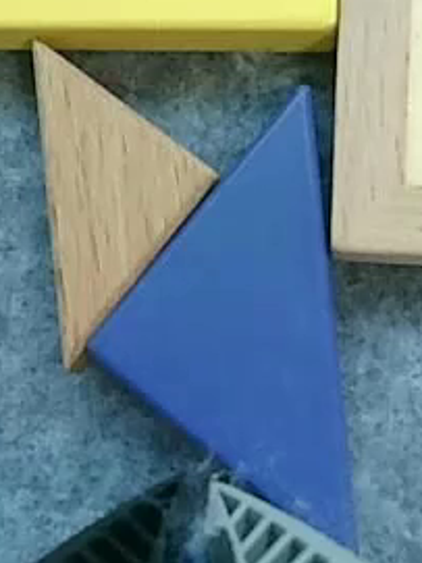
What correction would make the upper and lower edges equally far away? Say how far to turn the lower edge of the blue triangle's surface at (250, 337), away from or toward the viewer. turn it away from the viewer by 6°
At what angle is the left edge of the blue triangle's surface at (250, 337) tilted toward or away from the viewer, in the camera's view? away by 4°
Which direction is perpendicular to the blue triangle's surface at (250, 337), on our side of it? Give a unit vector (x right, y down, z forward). (-0.11, -0.17, -0.98)
